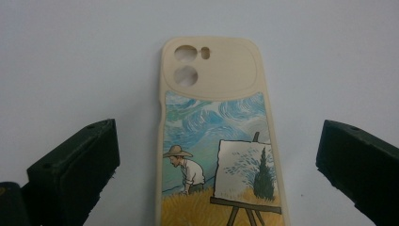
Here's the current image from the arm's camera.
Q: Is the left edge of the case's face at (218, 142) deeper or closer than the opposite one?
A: closer
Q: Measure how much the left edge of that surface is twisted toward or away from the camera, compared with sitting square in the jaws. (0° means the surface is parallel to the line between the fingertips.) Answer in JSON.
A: {"direction": "toward", "degrees": 4}
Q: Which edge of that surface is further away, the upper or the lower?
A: upper
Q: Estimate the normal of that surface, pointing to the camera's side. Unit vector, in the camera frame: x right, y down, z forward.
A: [0.07, -0.39, -0.92]
